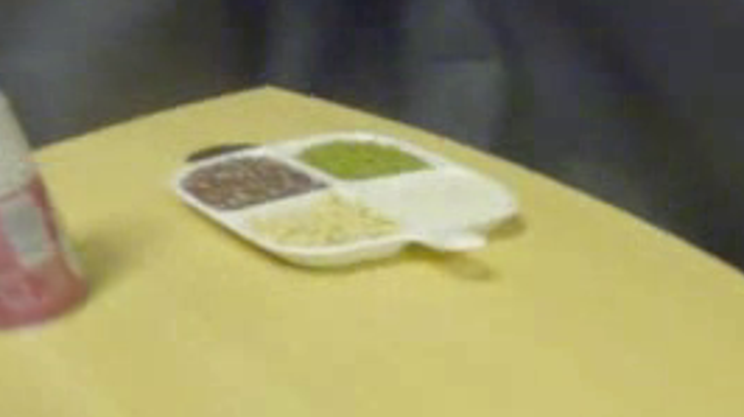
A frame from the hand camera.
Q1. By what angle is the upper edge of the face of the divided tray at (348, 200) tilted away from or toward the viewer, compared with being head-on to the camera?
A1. 64° away from the viewer

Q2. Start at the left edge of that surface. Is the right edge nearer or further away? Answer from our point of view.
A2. nearer

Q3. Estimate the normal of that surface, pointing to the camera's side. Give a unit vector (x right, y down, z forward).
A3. x=-0.08, y=-0.89, z=-0.45

